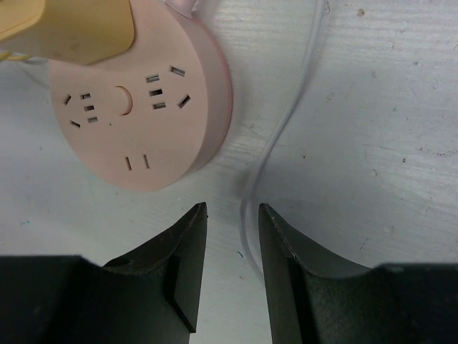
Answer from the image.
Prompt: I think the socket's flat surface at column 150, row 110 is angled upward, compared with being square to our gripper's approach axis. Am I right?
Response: Yes.

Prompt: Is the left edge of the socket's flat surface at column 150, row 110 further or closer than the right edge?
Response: Further.

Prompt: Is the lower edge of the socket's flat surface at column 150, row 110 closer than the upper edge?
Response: No.

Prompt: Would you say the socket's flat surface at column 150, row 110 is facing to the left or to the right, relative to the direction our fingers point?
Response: Left.

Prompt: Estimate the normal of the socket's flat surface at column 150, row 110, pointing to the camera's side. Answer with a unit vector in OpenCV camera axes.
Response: [-0.37, 0.30, -0.88]

